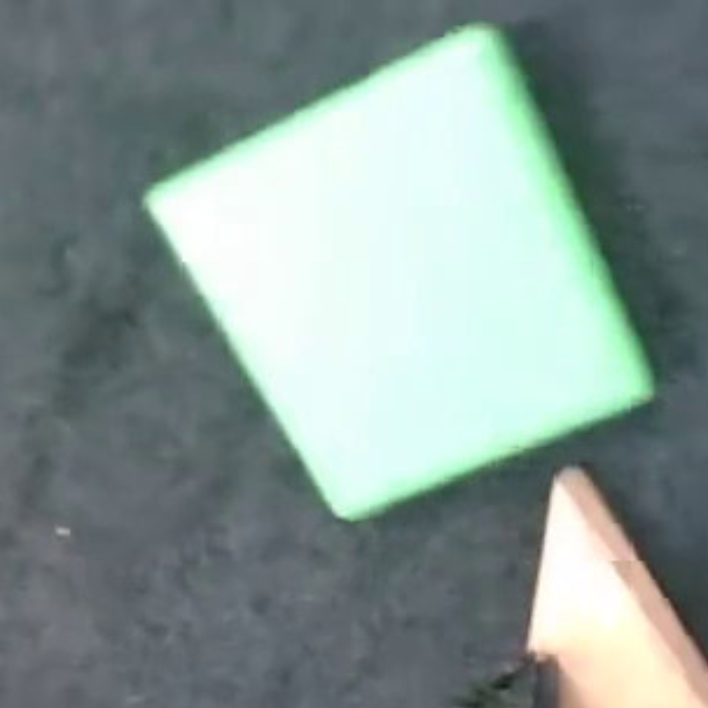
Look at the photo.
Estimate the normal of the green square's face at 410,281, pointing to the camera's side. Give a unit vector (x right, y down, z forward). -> x=-0.24, y=0.26, z=-0.93
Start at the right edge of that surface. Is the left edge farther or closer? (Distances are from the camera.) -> Farther
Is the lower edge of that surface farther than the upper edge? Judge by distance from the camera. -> Yes
